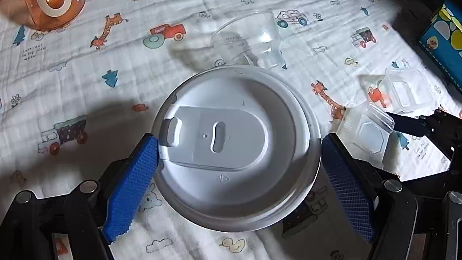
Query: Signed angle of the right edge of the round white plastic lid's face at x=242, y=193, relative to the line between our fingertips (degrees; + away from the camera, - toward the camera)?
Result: -4
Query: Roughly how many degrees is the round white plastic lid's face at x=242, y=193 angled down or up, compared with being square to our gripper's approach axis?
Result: 39° up
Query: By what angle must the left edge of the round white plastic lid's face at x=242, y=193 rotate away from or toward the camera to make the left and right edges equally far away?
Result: Turn it 2° toward the camera
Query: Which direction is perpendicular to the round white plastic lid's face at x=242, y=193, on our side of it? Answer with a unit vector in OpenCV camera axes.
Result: x=-0.08, y=-0.18, z=-0.98
